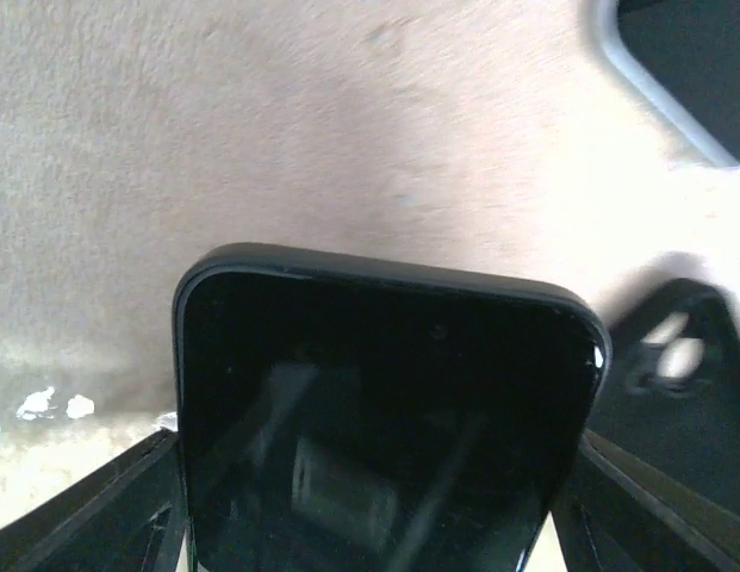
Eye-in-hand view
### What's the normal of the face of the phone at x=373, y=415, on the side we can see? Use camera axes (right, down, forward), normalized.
[-0.04, 0.38, -0.92]

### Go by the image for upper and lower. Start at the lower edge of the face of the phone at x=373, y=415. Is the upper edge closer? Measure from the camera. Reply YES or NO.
YES

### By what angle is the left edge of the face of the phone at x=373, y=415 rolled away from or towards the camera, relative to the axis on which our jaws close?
away by 3 degrees

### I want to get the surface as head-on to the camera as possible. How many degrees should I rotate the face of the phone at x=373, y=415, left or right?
turn it right by 2 degrees

